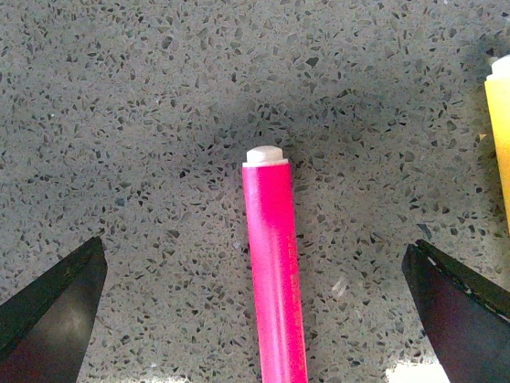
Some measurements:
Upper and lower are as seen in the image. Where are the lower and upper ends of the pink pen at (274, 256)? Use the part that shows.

(284, 382) and (264, 146)

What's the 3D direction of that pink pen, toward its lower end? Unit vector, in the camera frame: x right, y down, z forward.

[0.08, 0.99, 0.14]

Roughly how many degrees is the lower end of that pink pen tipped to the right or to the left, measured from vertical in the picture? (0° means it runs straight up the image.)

To the right by 5 deg.

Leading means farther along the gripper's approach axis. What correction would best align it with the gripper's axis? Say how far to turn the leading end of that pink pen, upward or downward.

Turn it downward by 64 deg.

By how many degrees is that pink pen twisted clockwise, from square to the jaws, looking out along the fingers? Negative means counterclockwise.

-7

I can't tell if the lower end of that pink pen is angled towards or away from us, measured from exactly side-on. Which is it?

Away from us.

